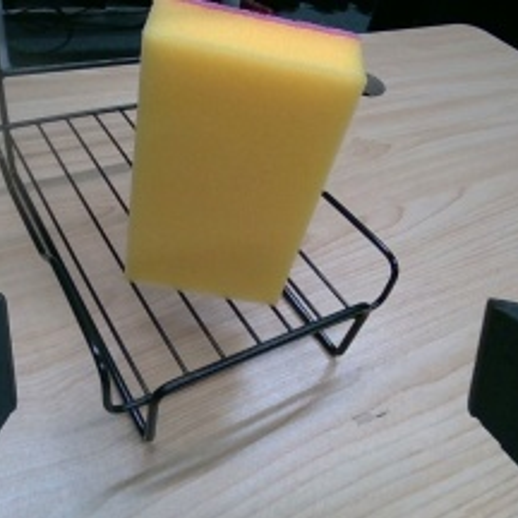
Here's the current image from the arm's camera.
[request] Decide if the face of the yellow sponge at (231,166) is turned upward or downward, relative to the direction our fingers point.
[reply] down
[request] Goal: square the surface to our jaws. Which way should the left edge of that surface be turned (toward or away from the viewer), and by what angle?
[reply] turn it toward the viewer by 5 degrees
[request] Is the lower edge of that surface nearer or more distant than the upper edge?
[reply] more distant
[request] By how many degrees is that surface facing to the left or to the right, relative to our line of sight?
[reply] left by 2 degrees
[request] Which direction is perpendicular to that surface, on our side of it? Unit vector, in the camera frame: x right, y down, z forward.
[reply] [0.00, 0.67, -0.74]
